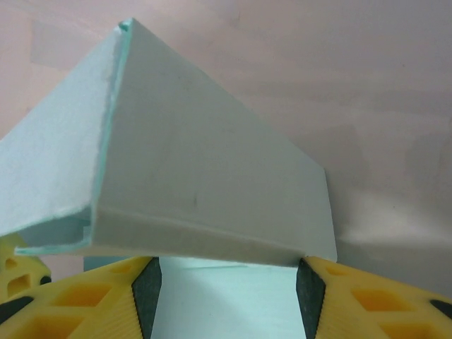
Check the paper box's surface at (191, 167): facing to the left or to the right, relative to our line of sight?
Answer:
Right
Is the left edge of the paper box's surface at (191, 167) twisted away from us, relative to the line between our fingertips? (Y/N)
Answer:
N
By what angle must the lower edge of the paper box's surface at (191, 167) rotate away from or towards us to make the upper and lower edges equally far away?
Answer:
Turn it away from us by 14°
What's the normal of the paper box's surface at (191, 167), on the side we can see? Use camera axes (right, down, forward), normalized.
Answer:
x=0.74, y=-0.18, z=-0.65
